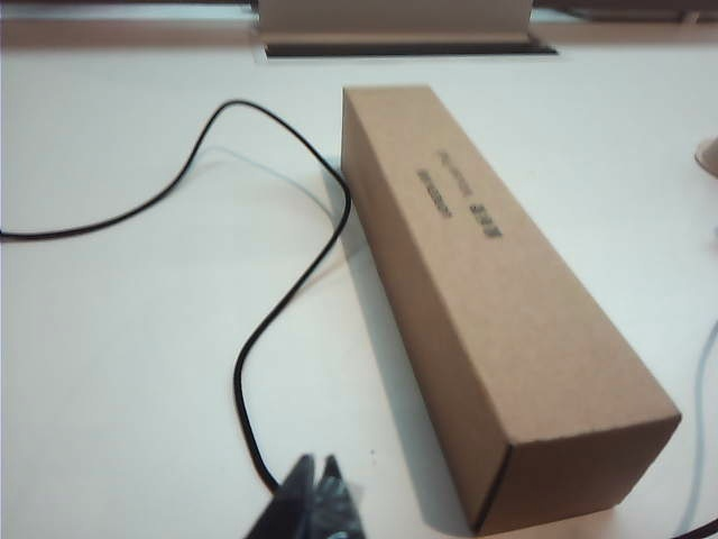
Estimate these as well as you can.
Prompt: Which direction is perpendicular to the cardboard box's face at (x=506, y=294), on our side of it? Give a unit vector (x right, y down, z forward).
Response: [0.04, -0.75, -0.67]

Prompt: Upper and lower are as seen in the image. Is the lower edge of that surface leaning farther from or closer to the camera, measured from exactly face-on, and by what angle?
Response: Closer by 47°

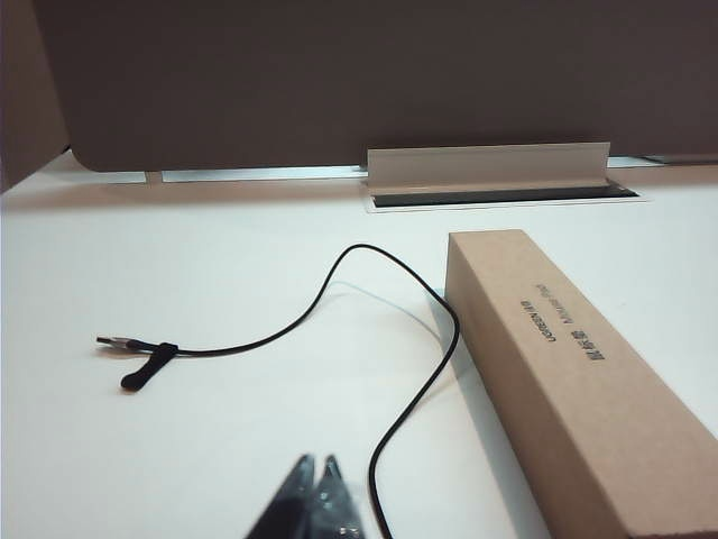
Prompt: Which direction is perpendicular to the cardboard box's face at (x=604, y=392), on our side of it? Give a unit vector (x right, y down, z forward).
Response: [-0.03, -0.89, -0.46]

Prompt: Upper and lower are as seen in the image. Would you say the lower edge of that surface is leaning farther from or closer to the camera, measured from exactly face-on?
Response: Closer

